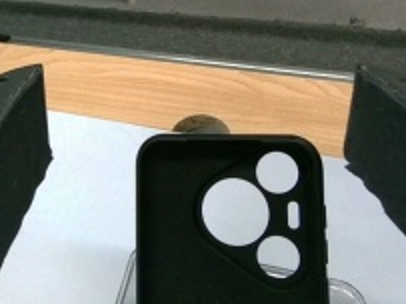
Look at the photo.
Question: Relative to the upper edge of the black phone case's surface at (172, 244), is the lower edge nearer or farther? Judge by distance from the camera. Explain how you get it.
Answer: Normal (right, down, forward): [-0.07, 0.08, -0.99]
Result: Farther

